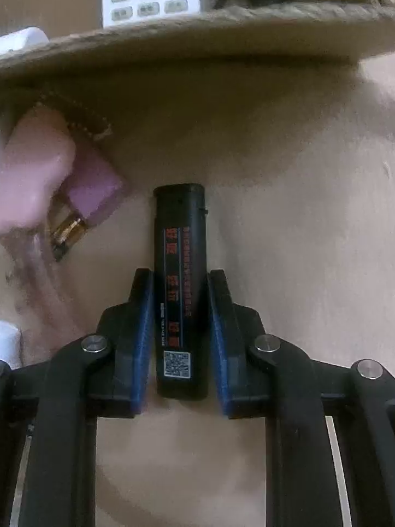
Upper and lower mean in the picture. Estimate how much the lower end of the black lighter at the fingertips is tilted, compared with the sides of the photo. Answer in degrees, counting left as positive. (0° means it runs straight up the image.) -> -1
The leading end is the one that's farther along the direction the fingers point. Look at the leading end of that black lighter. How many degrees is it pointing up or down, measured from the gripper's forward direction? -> Up by 62 degrees.
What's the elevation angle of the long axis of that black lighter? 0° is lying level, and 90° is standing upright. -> 4 degrees.
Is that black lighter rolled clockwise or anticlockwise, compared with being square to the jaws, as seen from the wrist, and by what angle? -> Anticlockwise by 2 degrees.
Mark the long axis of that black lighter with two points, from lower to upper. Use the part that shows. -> (182, 398) and (177, 183)
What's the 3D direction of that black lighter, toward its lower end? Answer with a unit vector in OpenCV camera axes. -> (0.03, 1.00, -0.03)
